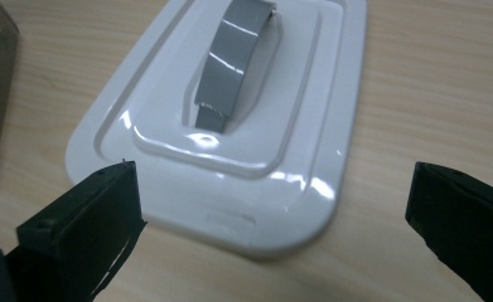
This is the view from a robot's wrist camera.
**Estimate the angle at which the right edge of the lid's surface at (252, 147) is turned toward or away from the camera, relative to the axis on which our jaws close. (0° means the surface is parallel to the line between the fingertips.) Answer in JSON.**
{"direction": "toward", "degrees": 6}

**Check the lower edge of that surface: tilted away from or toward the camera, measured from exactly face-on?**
toward

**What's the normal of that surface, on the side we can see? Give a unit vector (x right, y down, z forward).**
[-0.10, -0.51, -0.85]

